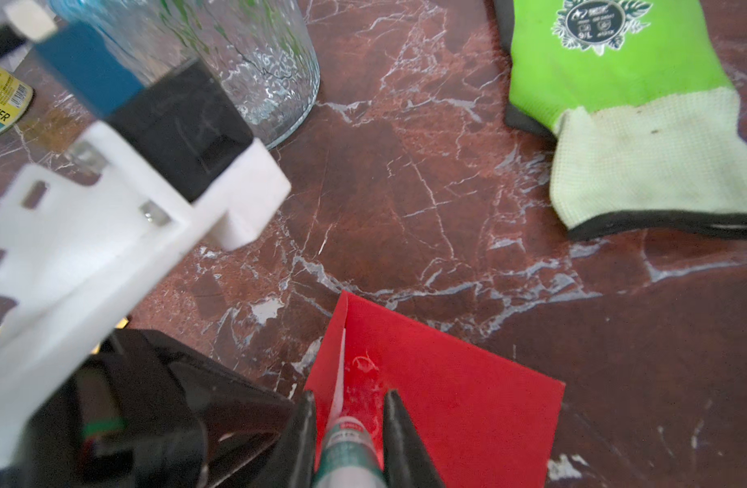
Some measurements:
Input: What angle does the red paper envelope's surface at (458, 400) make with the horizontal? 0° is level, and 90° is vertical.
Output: 5 deg.
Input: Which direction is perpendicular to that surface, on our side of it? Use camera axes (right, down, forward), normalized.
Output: x=-0.23, y=-0.30, z=-0.93
